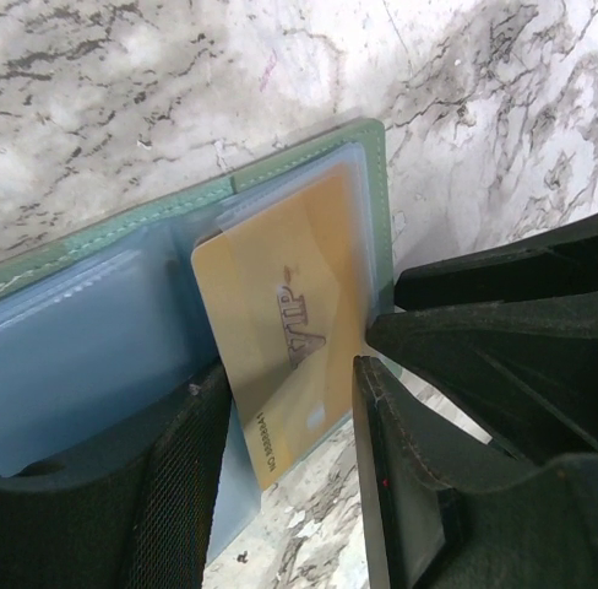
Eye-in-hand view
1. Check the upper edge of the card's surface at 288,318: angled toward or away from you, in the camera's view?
toward
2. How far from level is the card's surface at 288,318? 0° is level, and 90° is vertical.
2 deg
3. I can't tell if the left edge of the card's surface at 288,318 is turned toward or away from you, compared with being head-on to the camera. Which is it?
toward
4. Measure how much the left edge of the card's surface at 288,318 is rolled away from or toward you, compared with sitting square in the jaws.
44 deg toward
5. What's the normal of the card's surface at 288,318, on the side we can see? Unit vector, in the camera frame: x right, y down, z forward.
[0.68, 0.24, -0.69]
